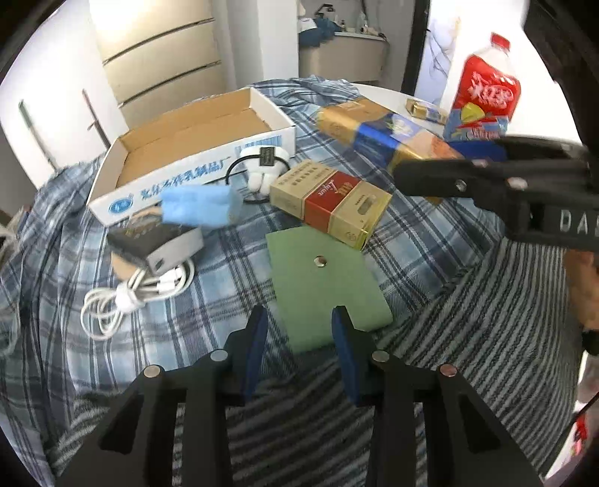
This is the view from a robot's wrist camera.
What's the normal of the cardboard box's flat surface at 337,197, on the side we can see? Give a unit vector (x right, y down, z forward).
(0.01, -0.60, -0.80)
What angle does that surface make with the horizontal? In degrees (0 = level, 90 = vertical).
2°
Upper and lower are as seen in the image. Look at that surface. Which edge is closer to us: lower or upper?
lower
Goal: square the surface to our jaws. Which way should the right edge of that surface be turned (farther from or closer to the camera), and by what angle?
0°
